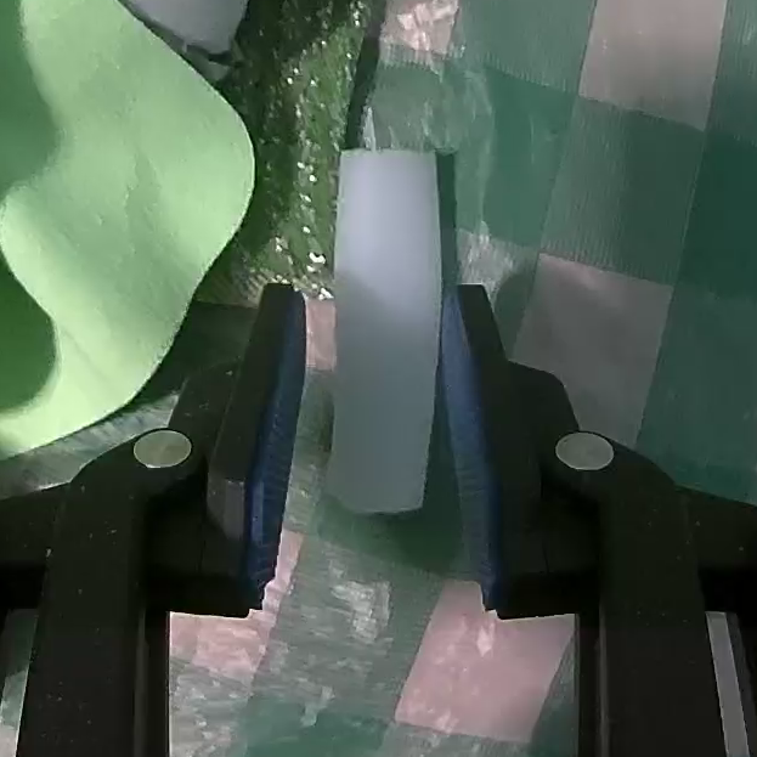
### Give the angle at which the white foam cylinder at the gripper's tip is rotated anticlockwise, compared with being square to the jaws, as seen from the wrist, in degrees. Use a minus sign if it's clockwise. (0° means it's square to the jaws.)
-2

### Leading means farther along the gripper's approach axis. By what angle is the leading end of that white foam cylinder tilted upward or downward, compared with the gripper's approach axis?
58° upward

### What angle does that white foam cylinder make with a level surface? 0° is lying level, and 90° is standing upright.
5°

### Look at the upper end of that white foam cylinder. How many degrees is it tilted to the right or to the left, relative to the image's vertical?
2° to the right

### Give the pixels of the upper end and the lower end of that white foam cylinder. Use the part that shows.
x=394, y=151 and x=381, y=513

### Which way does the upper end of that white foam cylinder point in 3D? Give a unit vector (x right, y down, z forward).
x=0.03, y=-1.00, z=-0.05

